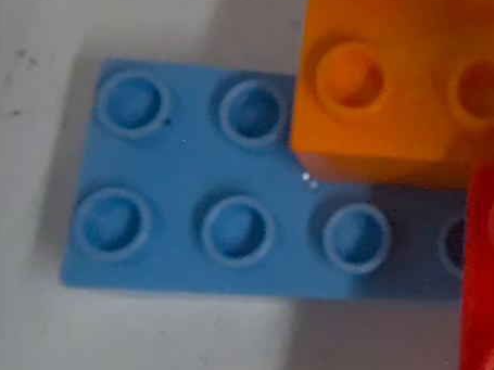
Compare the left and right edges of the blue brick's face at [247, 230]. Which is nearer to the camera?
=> right
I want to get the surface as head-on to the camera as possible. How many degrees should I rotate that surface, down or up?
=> turn it 4° down
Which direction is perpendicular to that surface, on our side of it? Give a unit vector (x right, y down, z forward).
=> x=-0.29, y=-0.12, z=-0.95
